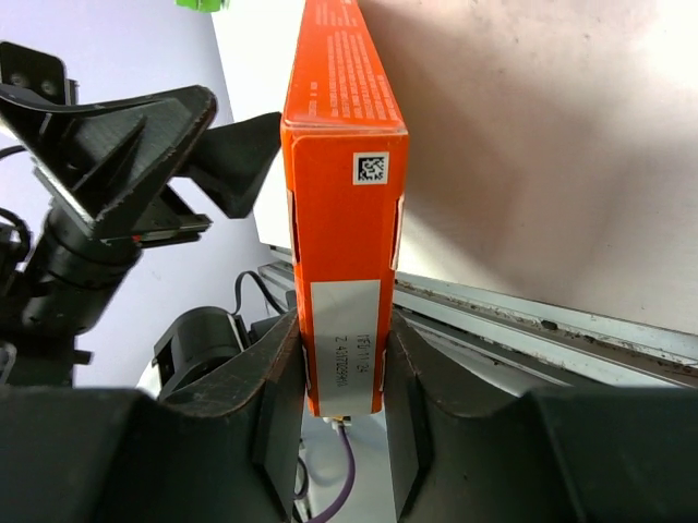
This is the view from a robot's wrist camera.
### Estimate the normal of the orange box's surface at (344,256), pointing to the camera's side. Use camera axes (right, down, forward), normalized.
(0.00, 0.60, -0.80)

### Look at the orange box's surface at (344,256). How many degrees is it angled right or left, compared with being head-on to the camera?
left by 1°

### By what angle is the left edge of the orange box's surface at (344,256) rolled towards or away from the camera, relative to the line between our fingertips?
0°

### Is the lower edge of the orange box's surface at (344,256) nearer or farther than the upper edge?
farther

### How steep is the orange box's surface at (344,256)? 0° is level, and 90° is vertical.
66°

